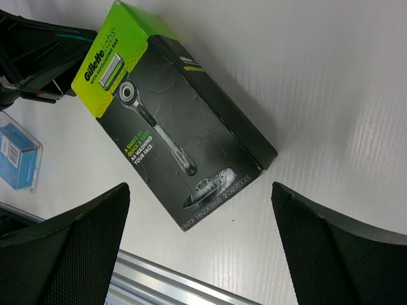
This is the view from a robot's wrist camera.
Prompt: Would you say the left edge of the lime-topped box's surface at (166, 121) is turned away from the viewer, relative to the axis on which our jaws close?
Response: Yes

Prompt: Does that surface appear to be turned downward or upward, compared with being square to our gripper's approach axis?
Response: Upward

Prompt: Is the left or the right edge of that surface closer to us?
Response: The right edge

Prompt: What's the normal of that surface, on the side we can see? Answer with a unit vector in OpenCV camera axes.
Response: (-0.43, 0.22, -0.88)

